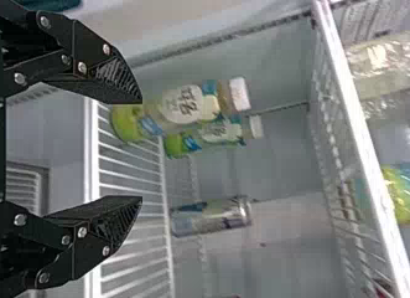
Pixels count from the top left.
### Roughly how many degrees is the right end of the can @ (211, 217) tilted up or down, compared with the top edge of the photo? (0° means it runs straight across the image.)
9° up

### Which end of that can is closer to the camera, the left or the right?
right

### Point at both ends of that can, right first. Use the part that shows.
(251, 211) and (170, 223)

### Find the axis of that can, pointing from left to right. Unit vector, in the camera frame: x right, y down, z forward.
[0.95, -0.19, -0.25]

